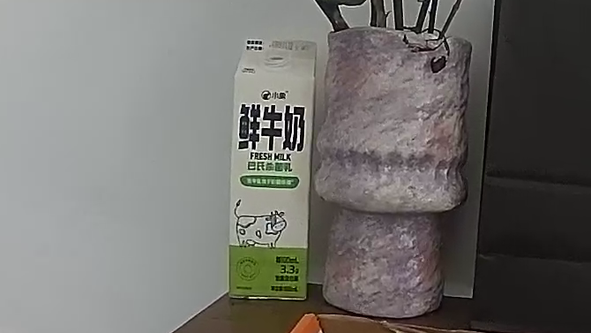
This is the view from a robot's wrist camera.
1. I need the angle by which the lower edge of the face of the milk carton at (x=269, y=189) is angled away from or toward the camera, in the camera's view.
6 degrees away
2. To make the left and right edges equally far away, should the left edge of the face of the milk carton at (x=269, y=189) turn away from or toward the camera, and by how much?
turn it 5 degrees toward the camera
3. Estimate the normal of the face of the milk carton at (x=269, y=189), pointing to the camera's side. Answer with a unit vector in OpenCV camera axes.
[-0.06, 0.07, -1.00]
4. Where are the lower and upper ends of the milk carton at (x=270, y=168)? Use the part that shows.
(x=265, y=298) and (x=279, y=40)
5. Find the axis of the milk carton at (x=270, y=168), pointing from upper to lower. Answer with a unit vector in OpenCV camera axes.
[-0.05, 1.00, 0.07]
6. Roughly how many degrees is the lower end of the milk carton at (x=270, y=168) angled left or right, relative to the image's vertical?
3 degrees left
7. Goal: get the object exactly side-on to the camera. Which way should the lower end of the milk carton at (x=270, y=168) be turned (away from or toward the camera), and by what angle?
turn it 5 degrees toward the camera
